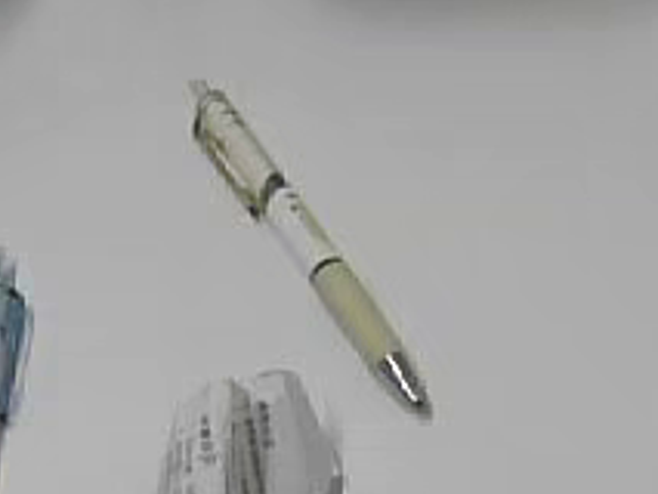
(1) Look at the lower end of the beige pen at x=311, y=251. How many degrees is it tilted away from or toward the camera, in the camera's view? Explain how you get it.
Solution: Ends: lower x=430, y=410; upper x=187, y=85
Axis, upper to lower (right, down, forward): (0.46, 0.62, -0.63)
Result: 40 degrees toward
